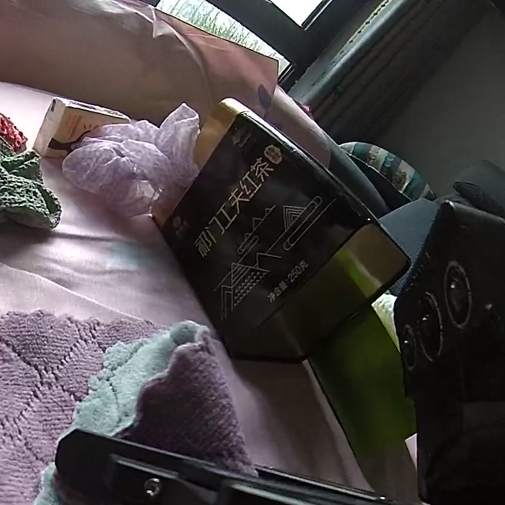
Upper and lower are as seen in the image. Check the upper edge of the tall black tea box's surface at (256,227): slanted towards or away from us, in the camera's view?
Away
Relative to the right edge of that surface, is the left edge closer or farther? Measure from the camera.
Farther
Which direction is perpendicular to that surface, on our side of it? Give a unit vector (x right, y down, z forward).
(-0.61, -0.21, -0.76)
